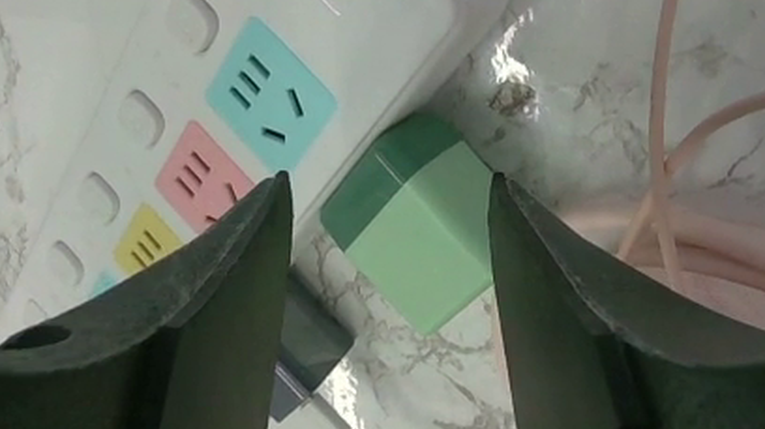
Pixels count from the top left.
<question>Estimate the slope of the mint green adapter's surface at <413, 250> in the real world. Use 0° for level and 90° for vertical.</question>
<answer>2°</answer>
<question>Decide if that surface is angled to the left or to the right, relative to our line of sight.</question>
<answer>left</answer>
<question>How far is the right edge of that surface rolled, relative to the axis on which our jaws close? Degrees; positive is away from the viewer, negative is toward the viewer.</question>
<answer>-30</answer>
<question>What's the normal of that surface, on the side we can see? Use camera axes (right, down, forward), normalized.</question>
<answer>(-0.51, 0.45, -0.74)</answer>
